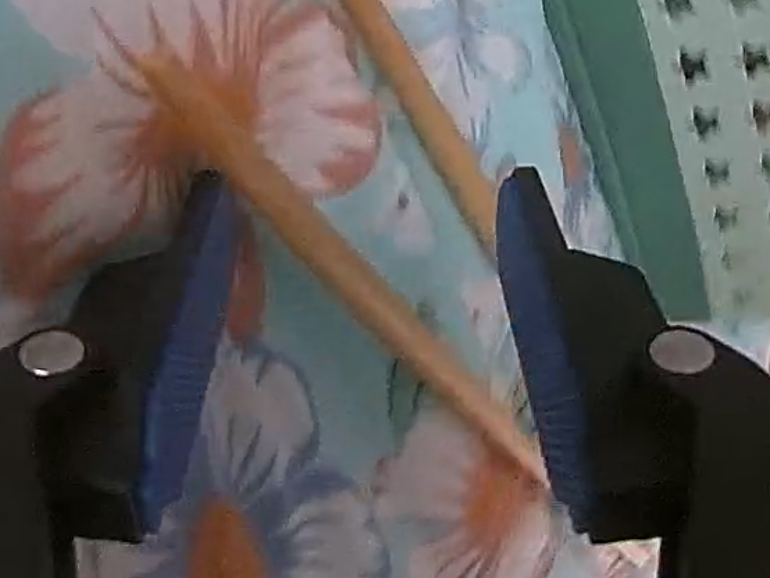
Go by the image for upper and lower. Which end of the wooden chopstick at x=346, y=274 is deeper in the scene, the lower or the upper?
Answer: The lower end
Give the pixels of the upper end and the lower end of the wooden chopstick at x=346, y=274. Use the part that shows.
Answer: x=151, y=55 and x=551, y=479
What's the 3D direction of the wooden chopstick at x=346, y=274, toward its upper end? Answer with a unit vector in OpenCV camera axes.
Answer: (-0.50, -0.56, -0.66)
